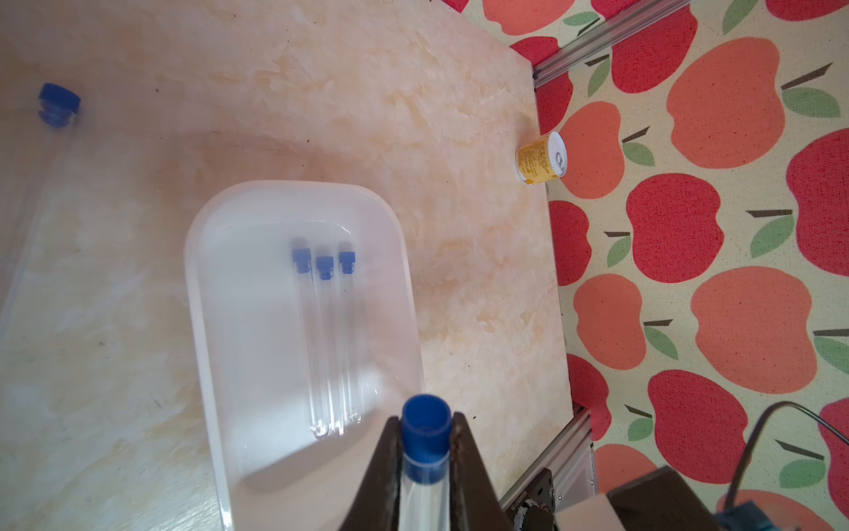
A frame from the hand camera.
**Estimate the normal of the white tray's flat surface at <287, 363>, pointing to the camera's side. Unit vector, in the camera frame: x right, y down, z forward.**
[0.66, -0.07, -0.75]

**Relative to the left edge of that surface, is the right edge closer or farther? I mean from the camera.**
farther

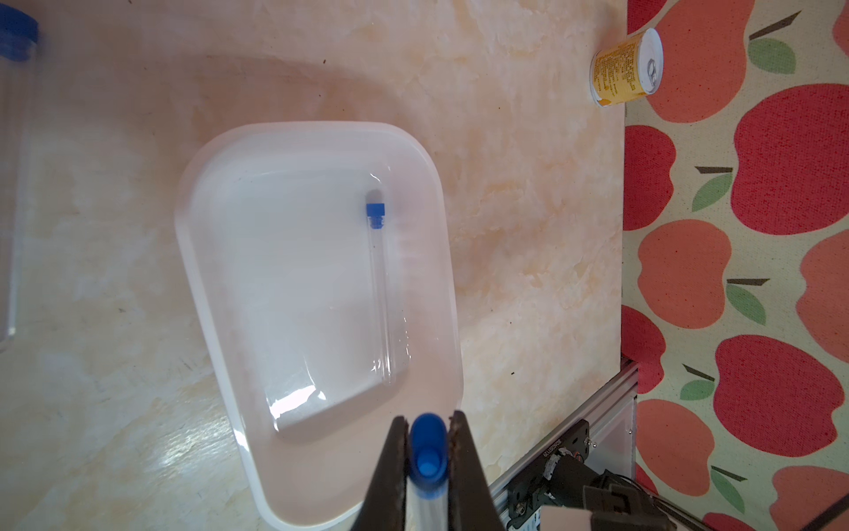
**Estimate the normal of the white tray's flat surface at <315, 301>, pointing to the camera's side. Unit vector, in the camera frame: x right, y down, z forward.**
[0.56, 0.12, -0.82]

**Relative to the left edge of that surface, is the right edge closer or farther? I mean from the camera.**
farther

